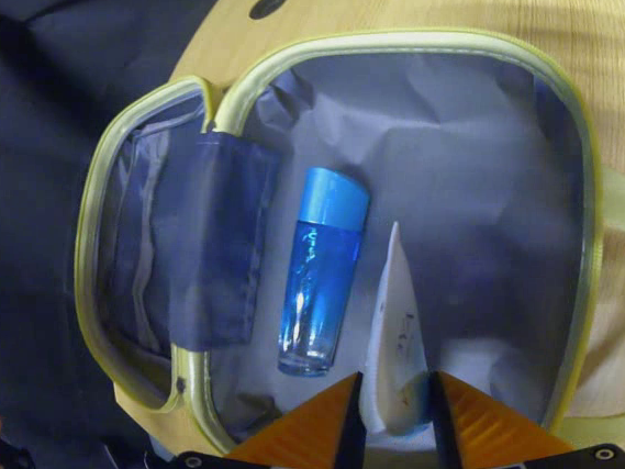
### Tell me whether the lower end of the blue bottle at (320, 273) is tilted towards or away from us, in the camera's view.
away from us

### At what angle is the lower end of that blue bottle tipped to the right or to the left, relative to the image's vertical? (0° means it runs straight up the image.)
12 degrees to the left

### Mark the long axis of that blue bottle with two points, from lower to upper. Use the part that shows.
(301, 376) and (343, 171)

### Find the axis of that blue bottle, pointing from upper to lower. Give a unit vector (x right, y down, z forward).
[-0.19, 0.98, 0.10]

